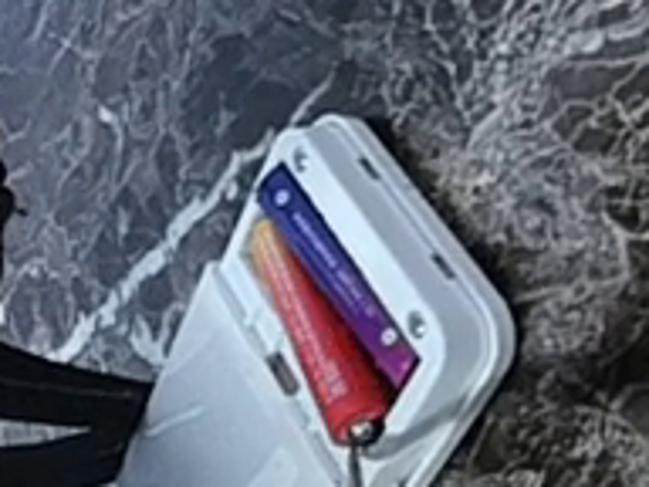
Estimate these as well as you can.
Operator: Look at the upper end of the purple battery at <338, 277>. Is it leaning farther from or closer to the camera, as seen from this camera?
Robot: farther from the camera
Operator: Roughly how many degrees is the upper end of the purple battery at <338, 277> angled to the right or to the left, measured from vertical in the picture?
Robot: to the left by 35°
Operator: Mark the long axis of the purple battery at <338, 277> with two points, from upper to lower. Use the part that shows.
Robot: <265, 175> and <411, 379>
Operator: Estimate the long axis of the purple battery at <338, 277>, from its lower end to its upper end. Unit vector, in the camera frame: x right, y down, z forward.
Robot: (-0.50, -0.69, 0.52)
